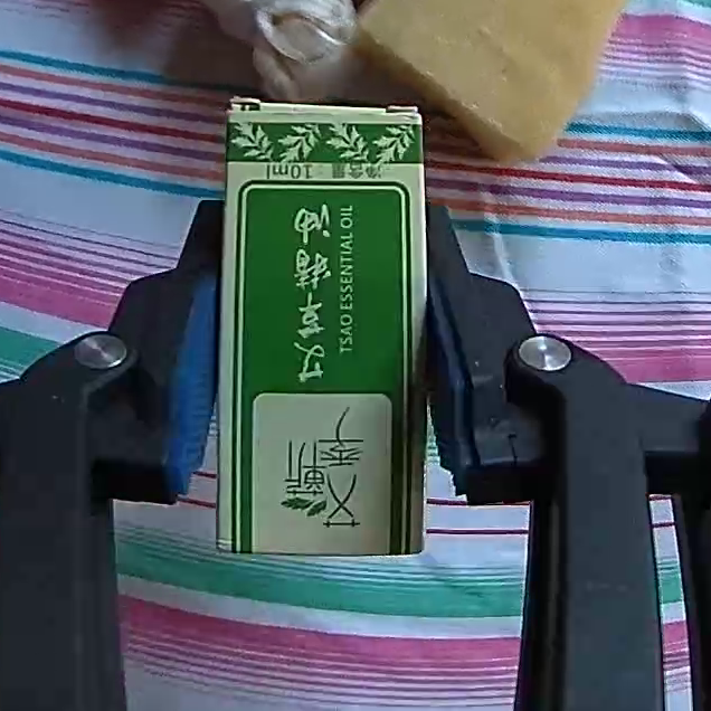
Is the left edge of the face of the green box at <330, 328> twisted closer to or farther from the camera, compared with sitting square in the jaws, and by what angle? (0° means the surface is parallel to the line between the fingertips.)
Farther from the camera by 2 degrees
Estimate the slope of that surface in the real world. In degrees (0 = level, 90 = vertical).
5 degrees
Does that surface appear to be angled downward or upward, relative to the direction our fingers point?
Upward
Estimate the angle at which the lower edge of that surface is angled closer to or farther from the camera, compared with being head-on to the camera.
Farther from the camera by 1 degree
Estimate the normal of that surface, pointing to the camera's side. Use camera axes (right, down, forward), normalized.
x=0.03, y=0.07, z=-1.00
